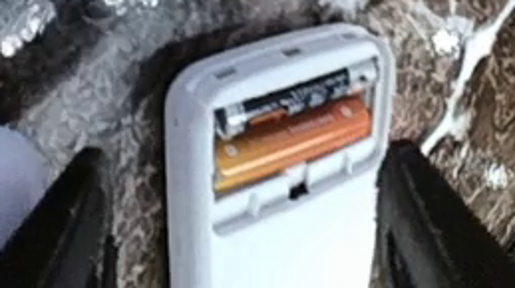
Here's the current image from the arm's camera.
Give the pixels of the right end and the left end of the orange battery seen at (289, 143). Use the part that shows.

(369, 112) and (207, 171)

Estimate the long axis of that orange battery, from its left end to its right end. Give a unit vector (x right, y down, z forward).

(0.80, -0.28, 0.53)

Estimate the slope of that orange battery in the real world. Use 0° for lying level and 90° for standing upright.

1 degree

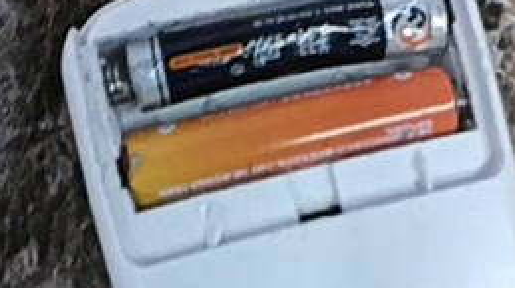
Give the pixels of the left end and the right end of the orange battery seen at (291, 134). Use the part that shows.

(126, 175) and (457, 99)

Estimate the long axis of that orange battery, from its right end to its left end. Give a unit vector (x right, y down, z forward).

(-0.97, 0.23, -0.06)

